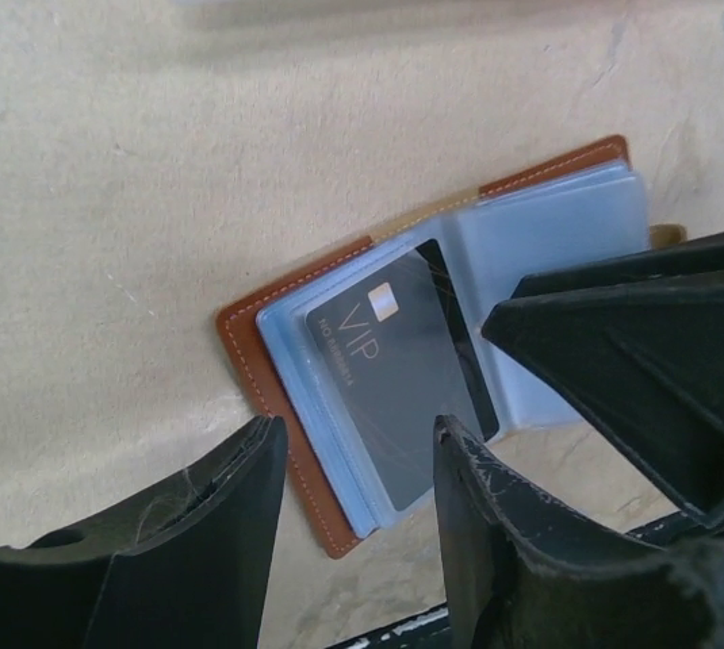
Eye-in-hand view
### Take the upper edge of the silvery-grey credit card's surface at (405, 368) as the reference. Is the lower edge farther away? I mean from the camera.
yep

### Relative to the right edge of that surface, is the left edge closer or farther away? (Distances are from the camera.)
closer

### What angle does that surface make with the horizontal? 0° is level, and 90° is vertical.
1°

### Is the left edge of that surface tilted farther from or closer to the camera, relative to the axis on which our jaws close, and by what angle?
closer to the camera by 28°

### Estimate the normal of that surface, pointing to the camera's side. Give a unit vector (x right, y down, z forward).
(0.44, 0.20, -0.87)

